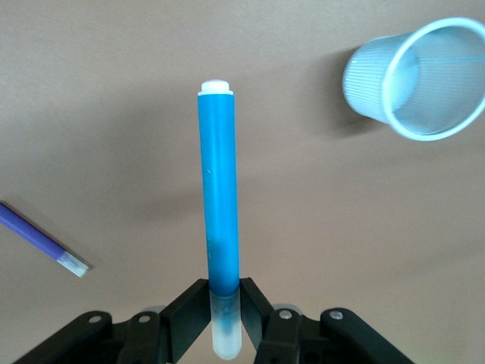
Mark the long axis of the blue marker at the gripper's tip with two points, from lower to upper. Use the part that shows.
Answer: column 228, row 359 and column 215, row 79
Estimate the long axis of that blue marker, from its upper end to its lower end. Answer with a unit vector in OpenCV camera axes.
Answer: [0.03, 0.98, 0.20]
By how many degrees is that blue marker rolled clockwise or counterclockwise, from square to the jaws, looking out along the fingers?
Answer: counterclockwise by 1°
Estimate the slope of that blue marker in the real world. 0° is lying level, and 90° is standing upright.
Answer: 11°
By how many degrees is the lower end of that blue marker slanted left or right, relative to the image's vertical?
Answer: right by 3°
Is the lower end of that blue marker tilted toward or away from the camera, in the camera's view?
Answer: away
